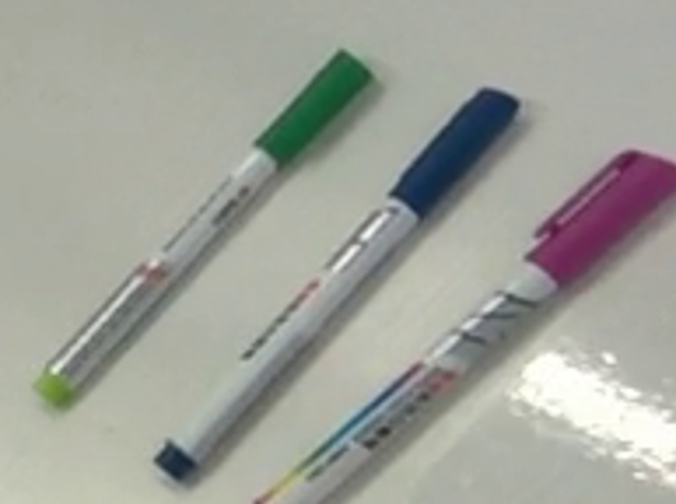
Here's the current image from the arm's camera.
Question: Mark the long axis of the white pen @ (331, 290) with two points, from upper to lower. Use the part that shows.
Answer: (504, 92) and (168, 475)

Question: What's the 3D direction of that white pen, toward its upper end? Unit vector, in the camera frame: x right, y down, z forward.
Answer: (0.61, -0.75, 0.25)

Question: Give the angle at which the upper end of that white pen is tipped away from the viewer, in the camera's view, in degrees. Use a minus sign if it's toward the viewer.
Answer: 14

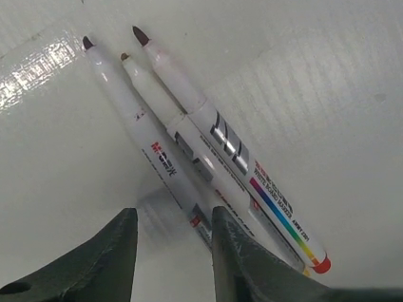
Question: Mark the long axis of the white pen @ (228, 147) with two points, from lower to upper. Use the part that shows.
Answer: (326, 271) and (134, 27)

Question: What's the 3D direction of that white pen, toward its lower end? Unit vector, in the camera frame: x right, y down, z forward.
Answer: (0.60, 0.73, 0.33)

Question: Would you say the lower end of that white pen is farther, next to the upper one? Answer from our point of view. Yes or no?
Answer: Yes

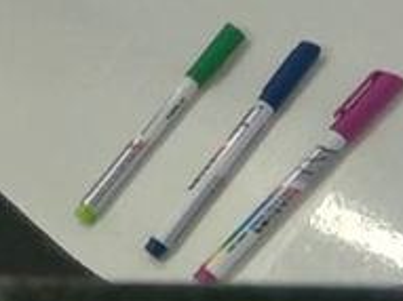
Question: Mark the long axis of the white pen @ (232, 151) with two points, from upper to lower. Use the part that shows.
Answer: (312, 41) and (154, 258)

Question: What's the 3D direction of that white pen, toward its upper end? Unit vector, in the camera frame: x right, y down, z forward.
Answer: (0.56, -0.79, 0.24)

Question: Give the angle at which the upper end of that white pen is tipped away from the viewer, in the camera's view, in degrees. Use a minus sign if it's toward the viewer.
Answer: 15

